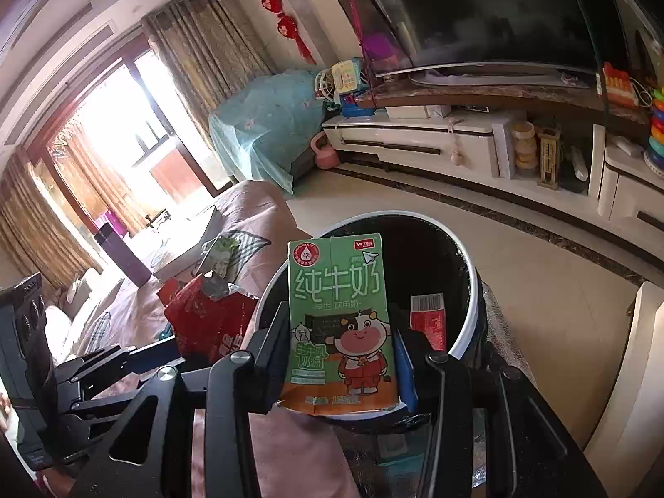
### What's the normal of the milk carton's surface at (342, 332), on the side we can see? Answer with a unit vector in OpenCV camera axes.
(-0.14, -0.55, -0.82)

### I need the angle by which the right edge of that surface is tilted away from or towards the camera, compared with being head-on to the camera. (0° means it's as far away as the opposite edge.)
towards by 6°

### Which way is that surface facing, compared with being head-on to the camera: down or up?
up

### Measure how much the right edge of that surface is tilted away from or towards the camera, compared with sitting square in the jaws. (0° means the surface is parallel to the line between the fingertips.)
towards by 7°

